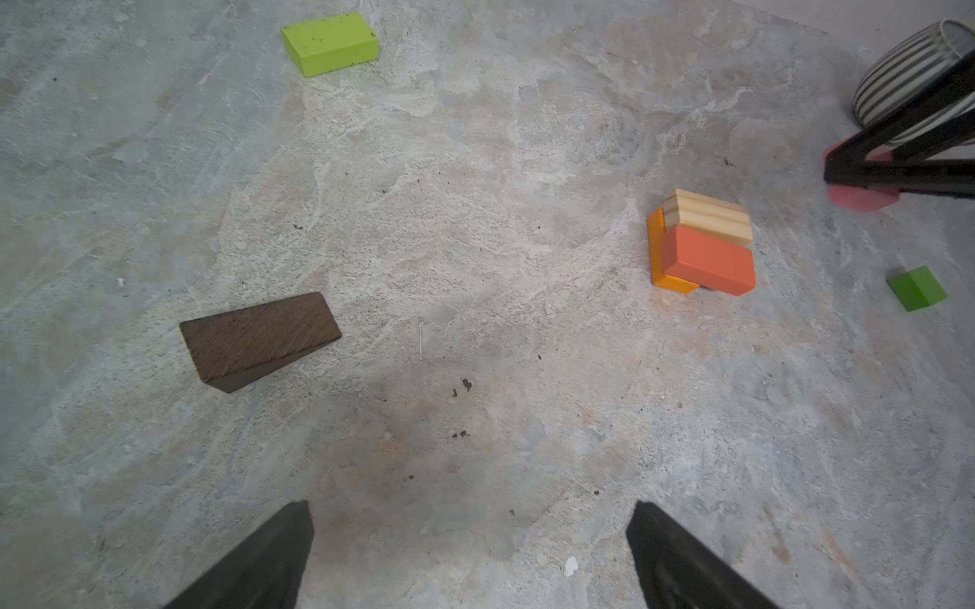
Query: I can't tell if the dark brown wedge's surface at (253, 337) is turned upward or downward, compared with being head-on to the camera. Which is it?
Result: Up.
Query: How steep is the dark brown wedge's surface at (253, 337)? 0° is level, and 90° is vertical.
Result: 23°.
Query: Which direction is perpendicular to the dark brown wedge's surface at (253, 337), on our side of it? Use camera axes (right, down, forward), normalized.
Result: [0.55, -0.52, -0.66]
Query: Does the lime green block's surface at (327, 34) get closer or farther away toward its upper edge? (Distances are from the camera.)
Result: Farther away.
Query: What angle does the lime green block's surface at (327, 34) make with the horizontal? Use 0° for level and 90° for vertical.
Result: 1°.
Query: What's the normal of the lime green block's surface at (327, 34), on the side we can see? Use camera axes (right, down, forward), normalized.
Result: [0.25, -0.39, -0.89]
